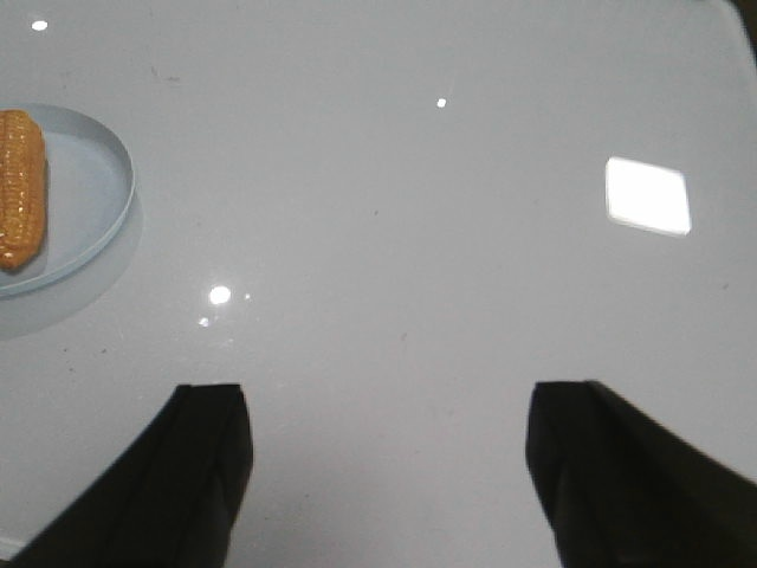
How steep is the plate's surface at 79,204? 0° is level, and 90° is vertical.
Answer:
1 degree
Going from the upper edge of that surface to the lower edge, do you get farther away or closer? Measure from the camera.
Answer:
Closer
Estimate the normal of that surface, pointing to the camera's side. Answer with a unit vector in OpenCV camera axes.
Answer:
x=0.14, y=-0.57, z=-0.81
